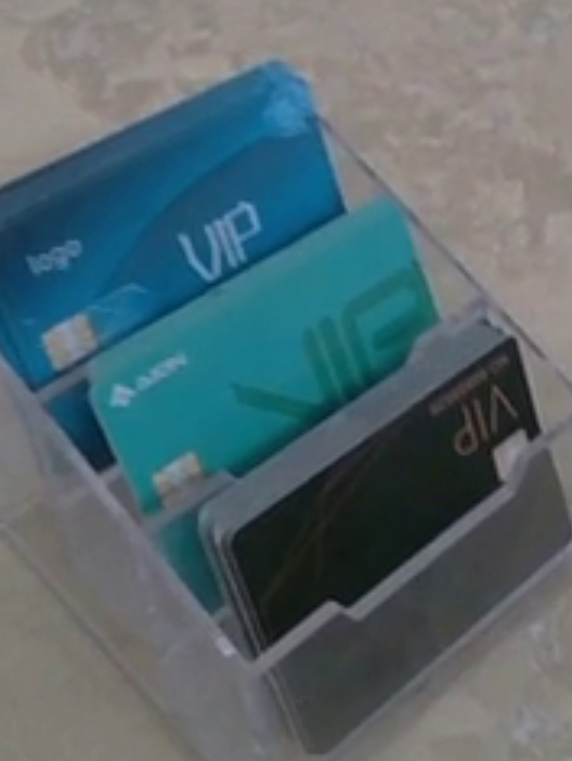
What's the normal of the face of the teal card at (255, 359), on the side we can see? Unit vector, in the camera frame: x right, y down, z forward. x=0.57, y=-0.01, z=-0.82
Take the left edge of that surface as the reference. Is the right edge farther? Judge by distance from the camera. Yes.
